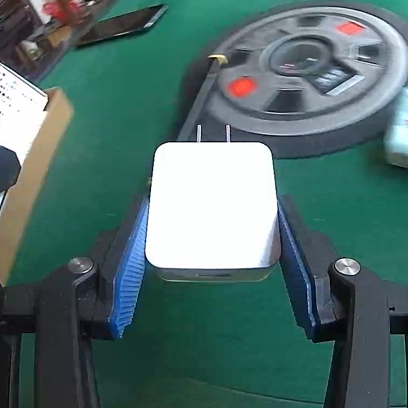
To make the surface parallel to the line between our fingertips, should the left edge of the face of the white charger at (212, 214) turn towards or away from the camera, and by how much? Turn it away from the camera by 1 degree.
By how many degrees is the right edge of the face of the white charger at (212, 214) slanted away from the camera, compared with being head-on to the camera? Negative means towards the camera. 1
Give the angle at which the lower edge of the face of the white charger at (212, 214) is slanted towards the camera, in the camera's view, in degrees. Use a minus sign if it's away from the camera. 24
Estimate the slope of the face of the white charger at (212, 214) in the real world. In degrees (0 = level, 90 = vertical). 22 degrees.
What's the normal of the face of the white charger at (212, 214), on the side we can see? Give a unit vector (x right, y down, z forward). x=0.00, y=-0.43, z=-0.90
